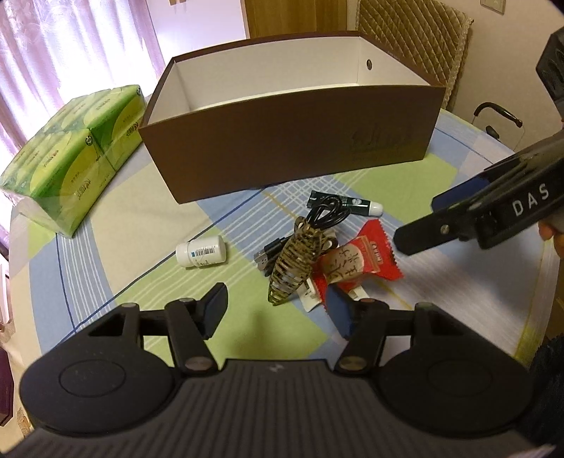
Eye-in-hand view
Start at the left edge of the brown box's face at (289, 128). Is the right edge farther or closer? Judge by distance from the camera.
Farther
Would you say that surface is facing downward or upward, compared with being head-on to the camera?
Down
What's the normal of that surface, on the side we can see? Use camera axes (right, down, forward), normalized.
x=0.19, y=0.82, z=-0.55
